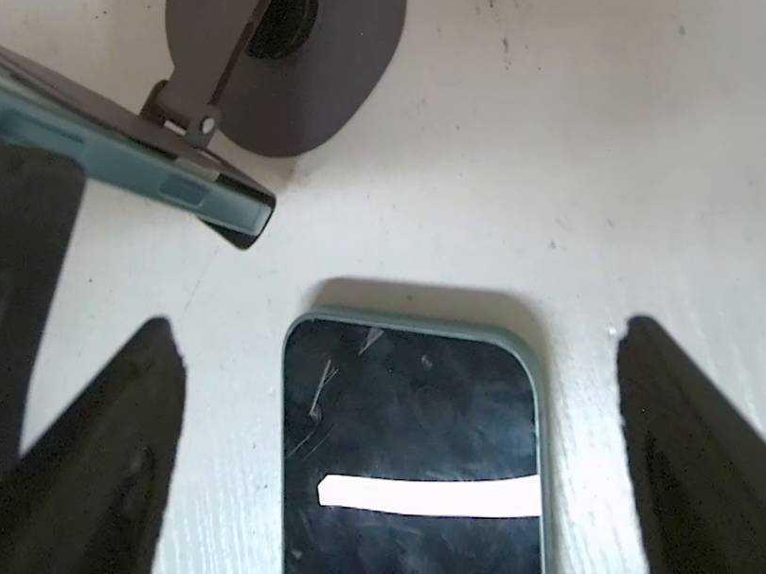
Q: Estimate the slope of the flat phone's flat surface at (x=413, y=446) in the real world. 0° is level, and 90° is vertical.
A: 2 degrees
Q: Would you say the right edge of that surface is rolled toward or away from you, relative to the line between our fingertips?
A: toward me
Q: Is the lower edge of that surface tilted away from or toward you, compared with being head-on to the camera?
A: away from me
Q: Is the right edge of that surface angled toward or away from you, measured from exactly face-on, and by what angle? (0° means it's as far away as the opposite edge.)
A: toward me by 23 degrees
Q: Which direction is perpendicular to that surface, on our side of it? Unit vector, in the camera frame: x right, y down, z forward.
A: [-0.40, 0.29, -0.87]
